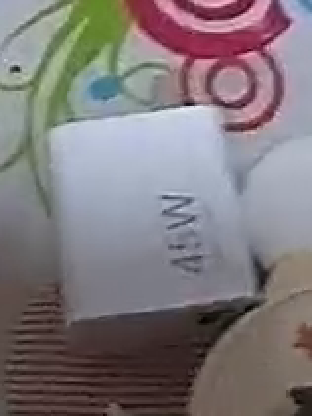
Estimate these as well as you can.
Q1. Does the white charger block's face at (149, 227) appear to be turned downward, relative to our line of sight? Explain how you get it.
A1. Normal (right, down, forward): x=-0.06, y=-0.43, z=-0.90
Result: No

